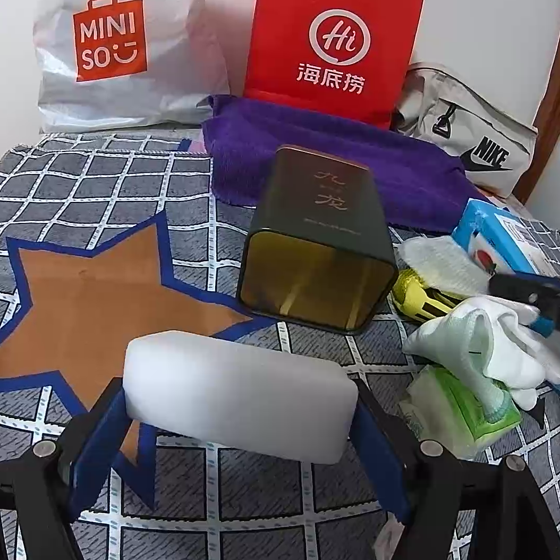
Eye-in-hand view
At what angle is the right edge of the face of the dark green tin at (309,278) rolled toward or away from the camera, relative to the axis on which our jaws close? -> 13° toward
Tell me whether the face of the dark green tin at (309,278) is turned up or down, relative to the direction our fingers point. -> down
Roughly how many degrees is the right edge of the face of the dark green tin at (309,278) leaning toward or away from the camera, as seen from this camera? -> 5° toward
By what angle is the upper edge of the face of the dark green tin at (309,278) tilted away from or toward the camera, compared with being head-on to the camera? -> 44° toward
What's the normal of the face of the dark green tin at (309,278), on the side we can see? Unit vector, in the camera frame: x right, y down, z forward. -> (-0.12, 0.70, -0.70)
